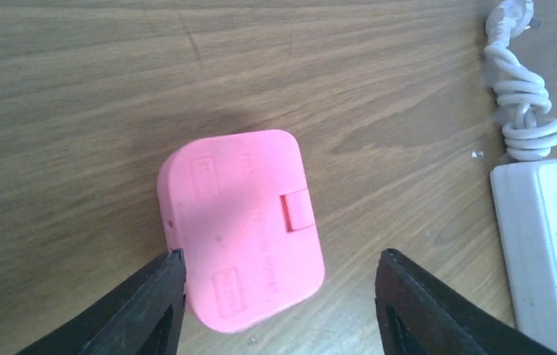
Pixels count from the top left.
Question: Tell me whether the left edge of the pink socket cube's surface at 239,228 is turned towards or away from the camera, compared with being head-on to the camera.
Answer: towards

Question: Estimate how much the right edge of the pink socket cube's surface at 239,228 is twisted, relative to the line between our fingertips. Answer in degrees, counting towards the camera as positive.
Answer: -32

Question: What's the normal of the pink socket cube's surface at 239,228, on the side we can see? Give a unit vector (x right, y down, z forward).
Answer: x=0.53, y=-0.09, z=-0.85

